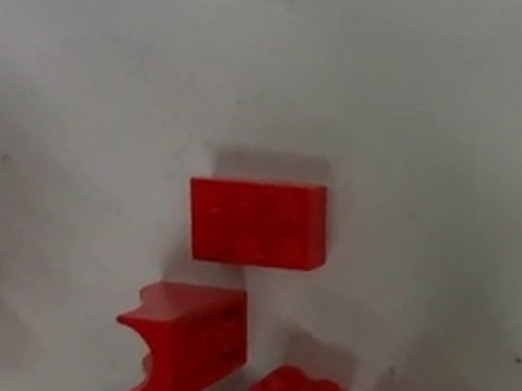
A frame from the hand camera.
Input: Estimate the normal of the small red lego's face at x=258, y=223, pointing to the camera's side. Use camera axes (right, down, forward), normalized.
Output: (-0.39, 0.04, -0.92)
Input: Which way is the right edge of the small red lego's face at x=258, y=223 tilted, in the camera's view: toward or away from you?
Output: toward me
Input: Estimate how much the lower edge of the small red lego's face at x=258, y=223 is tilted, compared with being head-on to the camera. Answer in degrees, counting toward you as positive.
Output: -4
